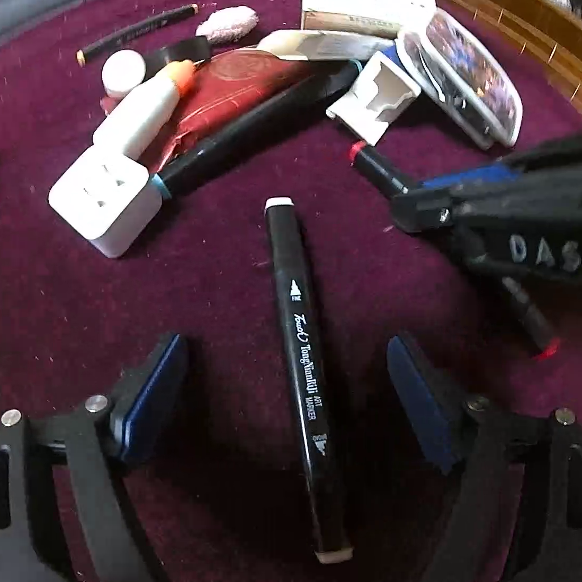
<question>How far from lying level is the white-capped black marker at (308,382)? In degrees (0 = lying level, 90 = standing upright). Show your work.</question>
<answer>Ends: lower (336,563); upper (279,196)
Axis, upper to lower (right, down, forward): x=0.14, y=0.93, z=-0.35
Up: x=0.05, y=-0.38, z=-0.92
Result: 1 degree</answer>
